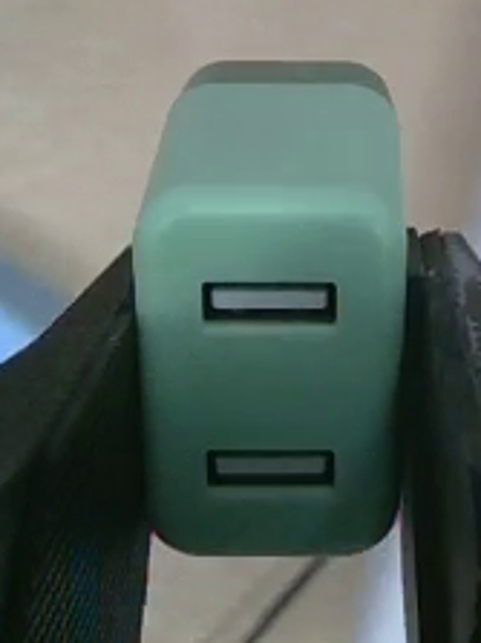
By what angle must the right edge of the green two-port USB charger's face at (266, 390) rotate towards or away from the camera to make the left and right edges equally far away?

Turn it 3° away from the camera

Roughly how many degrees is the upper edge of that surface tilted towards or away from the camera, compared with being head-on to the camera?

30° towards the camera

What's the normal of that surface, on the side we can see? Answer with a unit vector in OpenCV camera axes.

x=-0.07, y=0.45, z=-0.89

